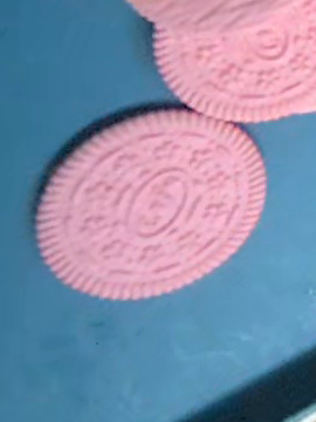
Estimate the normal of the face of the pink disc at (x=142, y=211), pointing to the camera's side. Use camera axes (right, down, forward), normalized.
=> [-0.01, 0.39, -0.92]
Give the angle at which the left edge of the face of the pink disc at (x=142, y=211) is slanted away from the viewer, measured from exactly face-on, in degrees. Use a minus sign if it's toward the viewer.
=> 1
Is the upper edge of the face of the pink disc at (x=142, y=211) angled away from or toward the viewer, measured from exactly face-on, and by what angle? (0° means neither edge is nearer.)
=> Toward by 23 degrees
